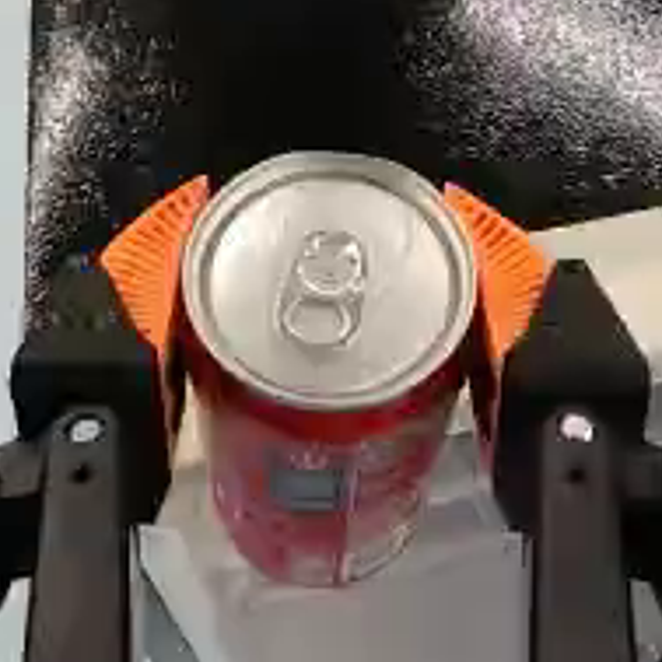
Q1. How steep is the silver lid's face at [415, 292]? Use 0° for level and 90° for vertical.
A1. 1 degree.

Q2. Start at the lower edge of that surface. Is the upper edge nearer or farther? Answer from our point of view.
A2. Farther.

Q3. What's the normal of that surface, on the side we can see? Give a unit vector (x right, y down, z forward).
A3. x=0.00, y=-0.45, z=-0.89

